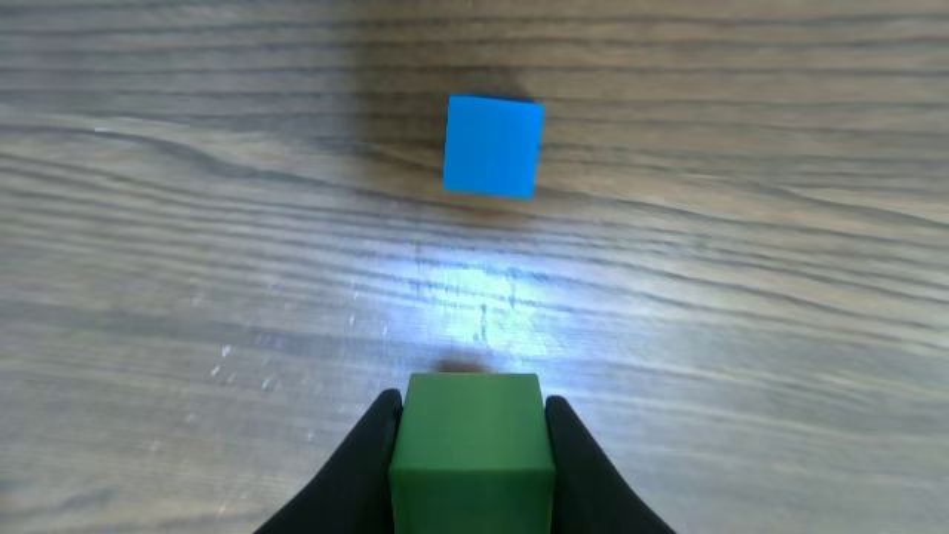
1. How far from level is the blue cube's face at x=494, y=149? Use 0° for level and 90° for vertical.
3 deg
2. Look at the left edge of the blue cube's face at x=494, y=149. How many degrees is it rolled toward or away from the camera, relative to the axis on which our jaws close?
away by 3 deg
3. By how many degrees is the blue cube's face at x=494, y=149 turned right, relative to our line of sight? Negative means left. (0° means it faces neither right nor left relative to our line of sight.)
-1
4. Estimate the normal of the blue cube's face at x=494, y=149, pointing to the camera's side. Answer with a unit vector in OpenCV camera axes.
x=-0.06, y=0.28, z=-0.96
